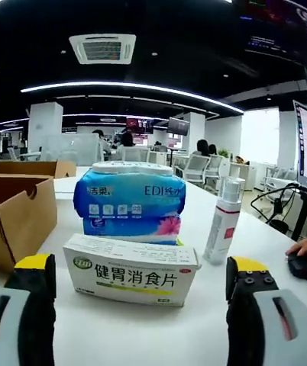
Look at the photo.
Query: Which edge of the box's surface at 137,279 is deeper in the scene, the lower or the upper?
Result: the lower edge
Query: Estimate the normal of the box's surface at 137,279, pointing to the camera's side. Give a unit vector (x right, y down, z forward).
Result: (-0.02, 0.24, -0.97)
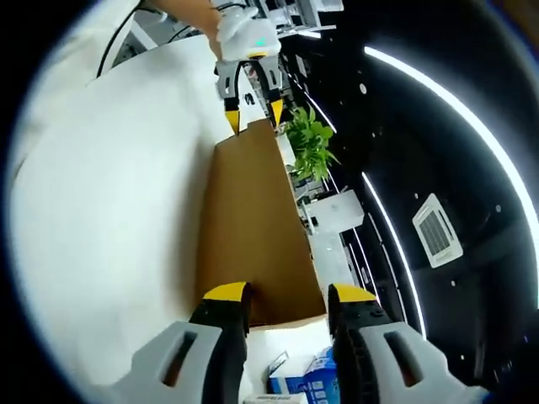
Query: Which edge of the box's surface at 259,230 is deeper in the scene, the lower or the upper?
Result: the upper edge
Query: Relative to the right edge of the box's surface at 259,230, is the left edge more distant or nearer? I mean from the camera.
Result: more distant
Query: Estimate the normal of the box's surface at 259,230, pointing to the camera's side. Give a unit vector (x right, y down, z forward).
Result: (-0.46, -0.54, -0.71)
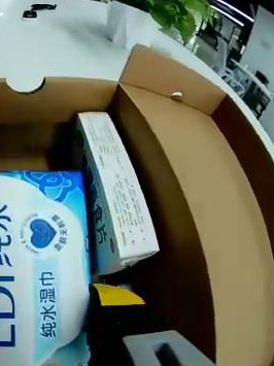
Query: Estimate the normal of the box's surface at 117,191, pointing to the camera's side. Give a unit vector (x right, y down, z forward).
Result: (0.40, -0.55, -0.73)
